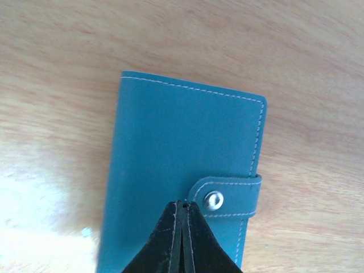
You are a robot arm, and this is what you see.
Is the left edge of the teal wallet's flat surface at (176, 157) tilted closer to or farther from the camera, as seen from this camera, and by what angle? Closer by 13°
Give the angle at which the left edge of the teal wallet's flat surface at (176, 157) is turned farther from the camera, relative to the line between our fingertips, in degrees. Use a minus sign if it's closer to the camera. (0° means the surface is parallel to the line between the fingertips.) -14
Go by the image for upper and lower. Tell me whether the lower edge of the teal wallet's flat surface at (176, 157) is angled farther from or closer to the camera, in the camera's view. Farther
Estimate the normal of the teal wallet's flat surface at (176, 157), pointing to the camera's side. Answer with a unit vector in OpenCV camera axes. (0.25, 0.10, -0.96)
